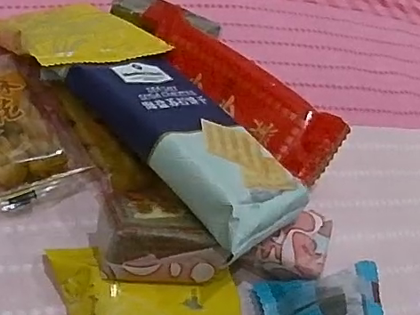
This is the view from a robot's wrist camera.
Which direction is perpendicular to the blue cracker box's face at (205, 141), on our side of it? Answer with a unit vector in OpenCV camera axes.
(0.40, -0.78, -0.48)
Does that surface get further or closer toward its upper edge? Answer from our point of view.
further
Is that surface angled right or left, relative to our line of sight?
right
